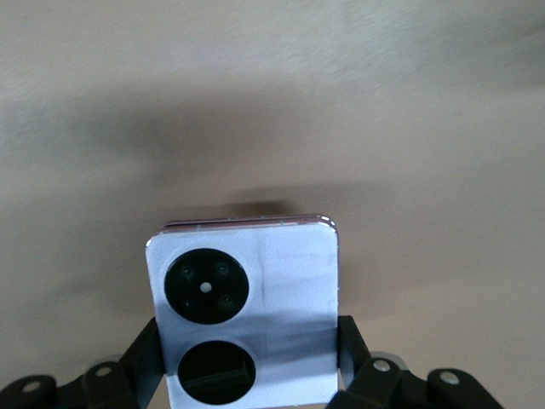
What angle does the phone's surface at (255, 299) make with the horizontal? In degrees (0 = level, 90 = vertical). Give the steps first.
Normal (right, down, forward): (0.11, 0.24, -0.97)
Up: (0.05, 0.34, -0.94)
Result: 7°

